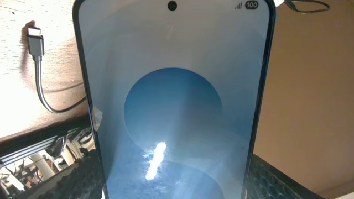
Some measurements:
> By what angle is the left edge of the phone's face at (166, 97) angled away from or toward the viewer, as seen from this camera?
4 degrees away from the viewer
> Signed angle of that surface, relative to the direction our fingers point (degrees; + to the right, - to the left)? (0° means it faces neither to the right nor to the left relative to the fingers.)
0
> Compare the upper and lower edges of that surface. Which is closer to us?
the upper edge
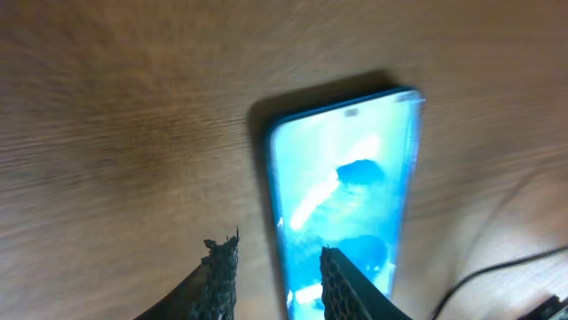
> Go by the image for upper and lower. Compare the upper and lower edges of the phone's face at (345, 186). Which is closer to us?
the upper edge
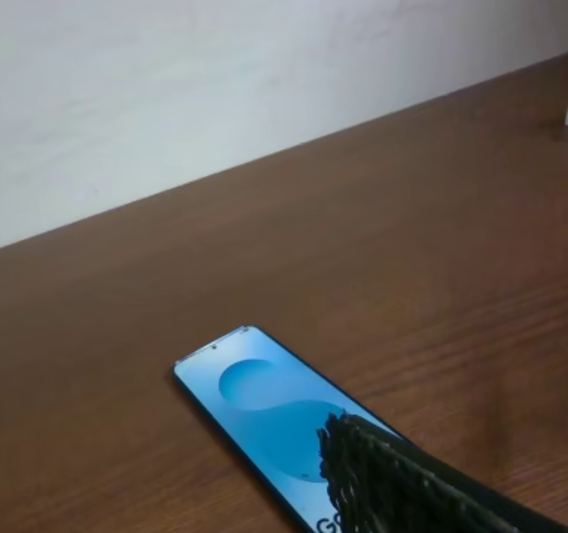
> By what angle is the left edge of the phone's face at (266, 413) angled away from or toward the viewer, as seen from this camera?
6 degrees away from the viewer
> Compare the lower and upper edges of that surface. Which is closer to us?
the lower edge
